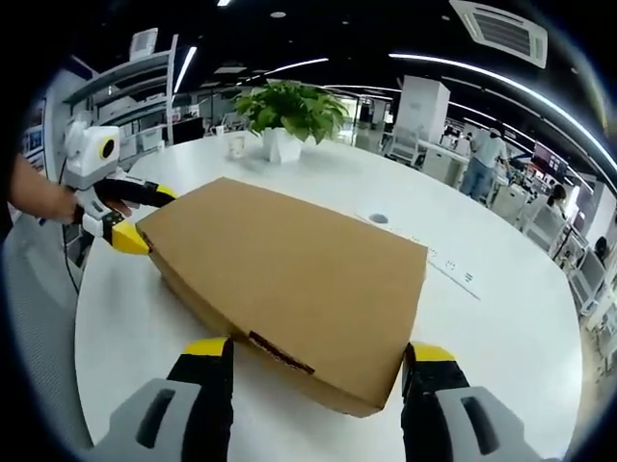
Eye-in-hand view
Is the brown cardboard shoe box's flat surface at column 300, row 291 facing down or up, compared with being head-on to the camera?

Up

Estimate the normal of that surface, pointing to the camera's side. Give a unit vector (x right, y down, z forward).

[0.05, -0.81, -0.58]

